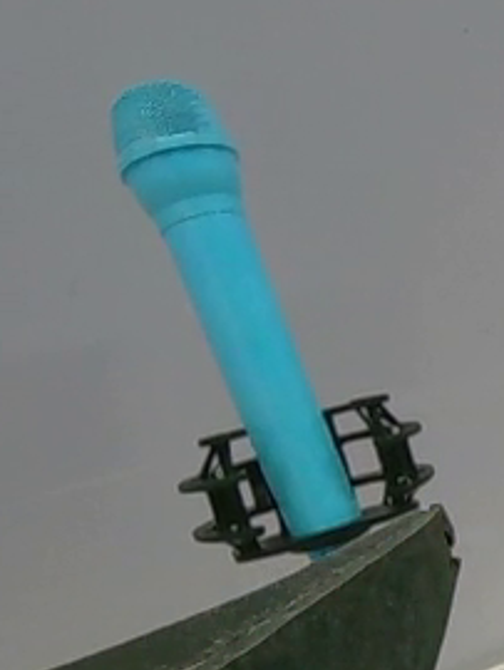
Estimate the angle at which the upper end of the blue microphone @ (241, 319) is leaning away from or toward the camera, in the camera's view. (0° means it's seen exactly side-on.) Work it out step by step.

Ends: upper (146, 83); lower (327, 530)
Axis, lower to upper (right, down, forward): [-0.32, -0.92, 0.21]
Result: away by 14°

